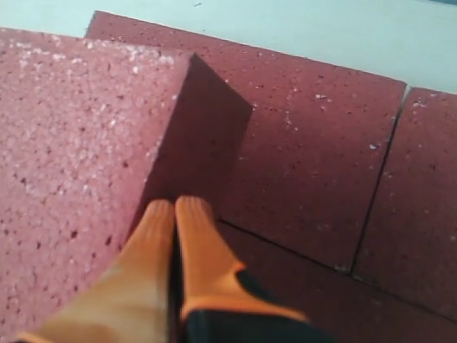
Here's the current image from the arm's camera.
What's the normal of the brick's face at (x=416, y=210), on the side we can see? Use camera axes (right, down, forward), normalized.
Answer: (-0.25, -0.10, -0.96)
